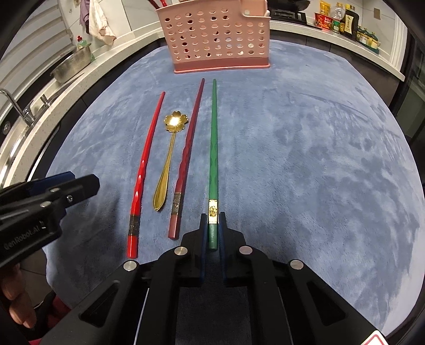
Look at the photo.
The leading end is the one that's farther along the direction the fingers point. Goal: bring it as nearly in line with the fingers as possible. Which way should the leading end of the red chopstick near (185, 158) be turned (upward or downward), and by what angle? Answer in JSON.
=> {"turn": "down", "degrees": 46}
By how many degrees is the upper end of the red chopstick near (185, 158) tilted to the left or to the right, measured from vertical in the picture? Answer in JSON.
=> {"direction": "right", "degrees": 11}
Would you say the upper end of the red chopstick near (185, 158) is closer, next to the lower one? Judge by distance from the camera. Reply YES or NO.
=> NO
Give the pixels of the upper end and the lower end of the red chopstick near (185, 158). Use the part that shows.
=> (203, 78) and (172, 239)
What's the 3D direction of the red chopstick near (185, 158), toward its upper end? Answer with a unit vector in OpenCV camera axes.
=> x=0.07, y=-0.85, z=0.52
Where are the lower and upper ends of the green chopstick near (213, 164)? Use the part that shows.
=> (213, 250) and (214, 79)
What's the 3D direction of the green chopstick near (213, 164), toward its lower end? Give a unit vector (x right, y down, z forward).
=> x=-0.01, y=0.85, z=-0.52
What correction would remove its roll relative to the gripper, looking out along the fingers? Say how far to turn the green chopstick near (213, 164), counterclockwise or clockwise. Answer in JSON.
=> {"turn": "CCW", "degrees": 1}
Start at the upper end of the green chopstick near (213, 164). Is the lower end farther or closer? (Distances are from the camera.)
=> Closer
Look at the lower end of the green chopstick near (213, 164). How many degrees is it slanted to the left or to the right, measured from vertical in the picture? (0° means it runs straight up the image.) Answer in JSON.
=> {"direction": "none", "degrees": 0}
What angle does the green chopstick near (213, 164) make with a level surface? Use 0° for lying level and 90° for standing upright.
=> 1 degree
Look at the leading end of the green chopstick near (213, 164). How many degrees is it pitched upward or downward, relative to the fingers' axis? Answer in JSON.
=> {"direction": "up", "degrees": 46}
